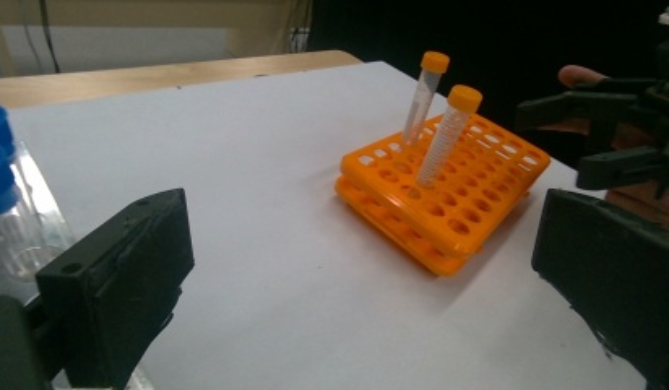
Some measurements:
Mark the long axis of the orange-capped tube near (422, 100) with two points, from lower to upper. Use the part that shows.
(407, 144) and (438, 53)
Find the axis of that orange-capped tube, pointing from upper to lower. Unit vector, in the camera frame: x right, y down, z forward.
x=-0.17, y=0.77, z=0.61
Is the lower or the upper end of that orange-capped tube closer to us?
Upper.
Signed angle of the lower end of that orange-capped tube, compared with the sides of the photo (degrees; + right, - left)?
-19
